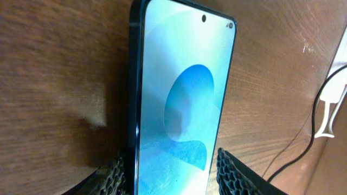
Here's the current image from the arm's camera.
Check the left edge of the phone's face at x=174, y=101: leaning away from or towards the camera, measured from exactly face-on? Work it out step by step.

Normal (right, down, forward): (0.64, 0.27, -0.72)
Result: towards

